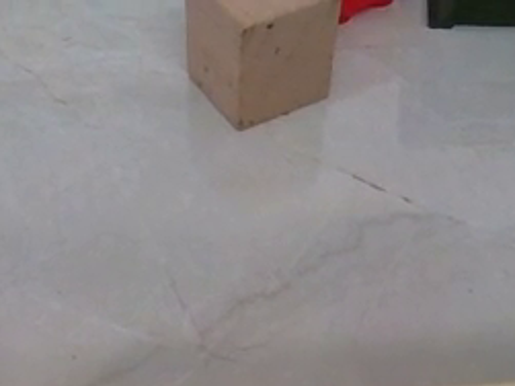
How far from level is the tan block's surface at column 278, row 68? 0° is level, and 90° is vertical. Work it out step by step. Normal (right, down, forward): x=0.49, y=0.59, z=-0.64
Up: x=0.03, y=-0.75, z=-0.66
Result: 90 degrees
